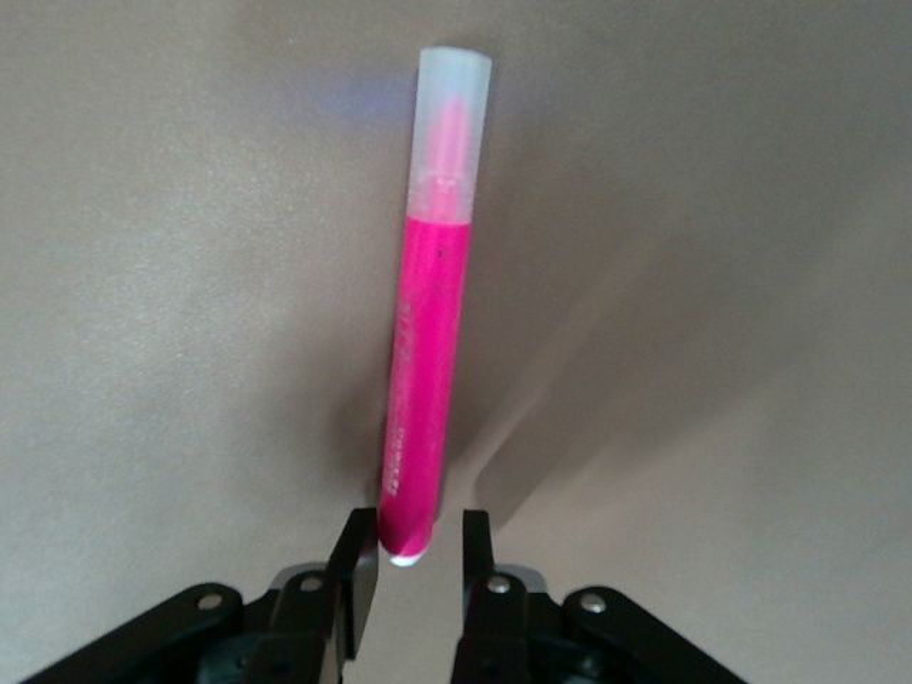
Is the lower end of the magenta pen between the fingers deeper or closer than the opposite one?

deeper

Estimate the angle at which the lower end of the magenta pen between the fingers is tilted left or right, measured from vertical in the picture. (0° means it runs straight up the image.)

6° left

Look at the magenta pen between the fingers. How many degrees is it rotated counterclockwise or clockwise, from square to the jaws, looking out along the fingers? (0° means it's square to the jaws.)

8° clockwise

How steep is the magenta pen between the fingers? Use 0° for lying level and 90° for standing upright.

2°

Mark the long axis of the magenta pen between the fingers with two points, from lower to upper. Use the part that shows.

[401, 565] and [456, 48]

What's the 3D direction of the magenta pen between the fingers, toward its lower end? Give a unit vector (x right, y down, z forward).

[-0.12, 0.95, 0.29]

